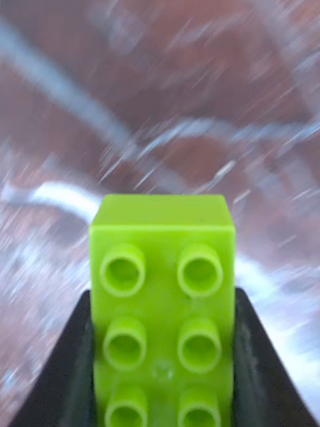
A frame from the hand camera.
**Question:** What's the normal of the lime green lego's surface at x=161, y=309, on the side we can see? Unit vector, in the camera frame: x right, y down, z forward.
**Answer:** x=-0.01, y=0.31, z=-0.95

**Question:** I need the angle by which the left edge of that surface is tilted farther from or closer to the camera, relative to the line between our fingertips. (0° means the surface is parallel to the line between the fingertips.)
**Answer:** 1° farther

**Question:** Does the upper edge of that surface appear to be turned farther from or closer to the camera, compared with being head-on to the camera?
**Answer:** closer

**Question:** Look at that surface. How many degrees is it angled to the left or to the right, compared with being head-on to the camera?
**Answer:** 0°

